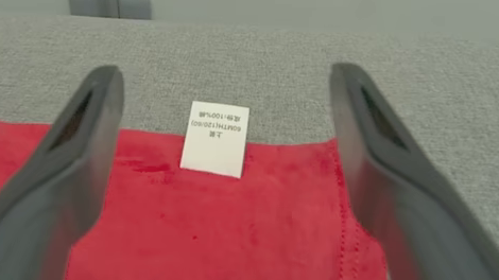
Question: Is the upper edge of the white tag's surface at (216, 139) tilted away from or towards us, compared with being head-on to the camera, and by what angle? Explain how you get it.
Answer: Normal (right, down, forward): x=0.05, y=-0.54, z=-0.84
Result: Away by 33°

